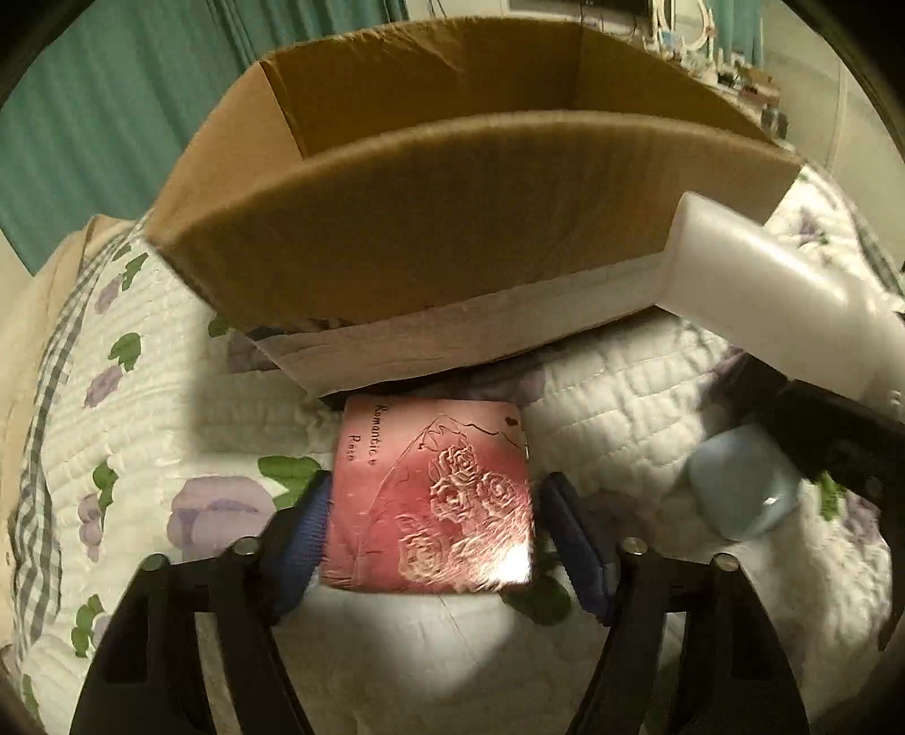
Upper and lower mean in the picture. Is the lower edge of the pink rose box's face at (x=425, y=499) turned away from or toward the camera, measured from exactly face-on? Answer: Toward.
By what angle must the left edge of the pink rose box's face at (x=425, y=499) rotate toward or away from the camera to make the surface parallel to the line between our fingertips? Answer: Turn it 3° away from the camera.
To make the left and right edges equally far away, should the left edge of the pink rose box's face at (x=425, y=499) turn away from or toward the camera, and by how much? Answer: Turn it 2° away from the camera.
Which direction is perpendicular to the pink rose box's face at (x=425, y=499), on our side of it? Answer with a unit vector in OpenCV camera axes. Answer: (0.10, -0.61, -0.79)
